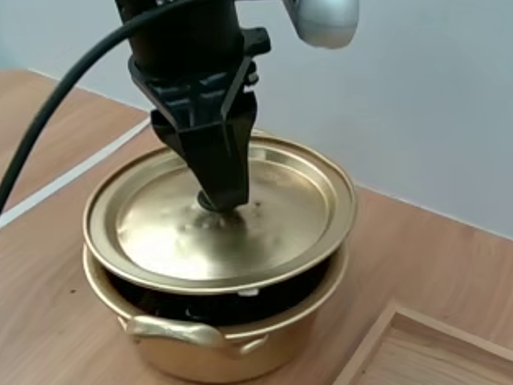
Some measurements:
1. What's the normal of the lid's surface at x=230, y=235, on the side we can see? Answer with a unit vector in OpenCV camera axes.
[-0.02, -0.83, -0.56]
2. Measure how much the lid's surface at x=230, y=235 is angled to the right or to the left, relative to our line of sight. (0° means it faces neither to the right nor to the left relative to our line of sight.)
left by 5°
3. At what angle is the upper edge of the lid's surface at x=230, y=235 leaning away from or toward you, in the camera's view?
away by 52°
